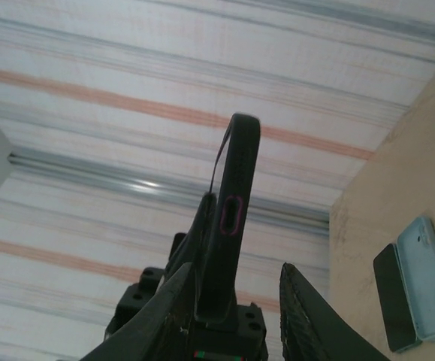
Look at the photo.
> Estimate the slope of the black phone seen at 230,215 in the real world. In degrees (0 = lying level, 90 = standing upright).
1 degree
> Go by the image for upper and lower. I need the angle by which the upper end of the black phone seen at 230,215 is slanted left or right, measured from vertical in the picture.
11 degrees right
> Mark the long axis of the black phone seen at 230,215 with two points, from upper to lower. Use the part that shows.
250,115 and 208,322
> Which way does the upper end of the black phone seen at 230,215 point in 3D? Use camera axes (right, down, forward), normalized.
(0.20, -0.98, 0.02)
